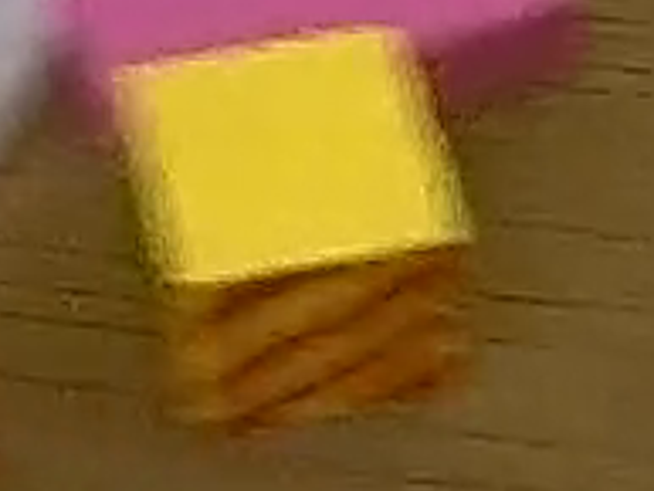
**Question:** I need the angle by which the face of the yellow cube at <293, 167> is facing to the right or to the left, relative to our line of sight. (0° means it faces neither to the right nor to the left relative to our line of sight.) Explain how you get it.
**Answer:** Normal (right, down, forward): x=0.01, y=-0.57, z=-0.82
Result: 0°

